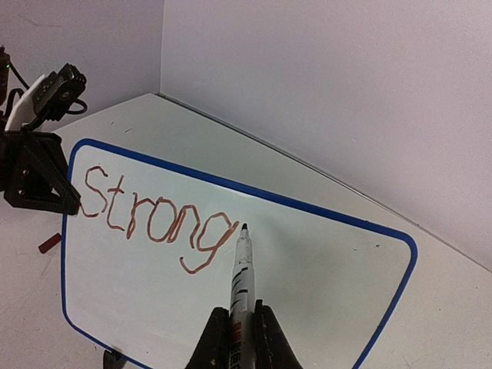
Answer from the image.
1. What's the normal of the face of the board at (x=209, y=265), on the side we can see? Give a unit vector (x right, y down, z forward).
(-0.13, 0.11, -0.99)
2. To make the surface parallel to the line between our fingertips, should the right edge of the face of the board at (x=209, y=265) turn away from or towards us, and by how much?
turn it 9 deg away from us
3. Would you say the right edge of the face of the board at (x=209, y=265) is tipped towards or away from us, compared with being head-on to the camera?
towards
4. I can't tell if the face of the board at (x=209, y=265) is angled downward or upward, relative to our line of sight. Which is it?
down
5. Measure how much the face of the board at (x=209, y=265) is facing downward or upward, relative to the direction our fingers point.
20 deg up
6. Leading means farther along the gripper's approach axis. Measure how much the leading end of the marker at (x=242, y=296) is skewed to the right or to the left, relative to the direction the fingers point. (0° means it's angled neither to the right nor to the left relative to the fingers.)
1 deg right
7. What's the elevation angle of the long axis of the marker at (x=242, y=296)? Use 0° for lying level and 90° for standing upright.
20 deg
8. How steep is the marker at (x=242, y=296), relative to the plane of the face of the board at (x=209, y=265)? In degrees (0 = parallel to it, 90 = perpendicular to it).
75 deg
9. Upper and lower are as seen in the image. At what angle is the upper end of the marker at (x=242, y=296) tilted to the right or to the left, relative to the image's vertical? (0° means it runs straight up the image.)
1 deg right
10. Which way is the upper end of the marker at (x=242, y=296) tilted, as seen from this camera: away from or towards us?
away
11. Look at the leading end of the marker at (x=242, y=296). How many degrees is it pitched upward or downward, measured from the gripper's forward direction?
7 deg down
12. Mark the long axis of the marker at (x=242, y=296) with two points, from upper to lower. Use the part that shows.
(x=243, y=224) and (x=241, y=368)
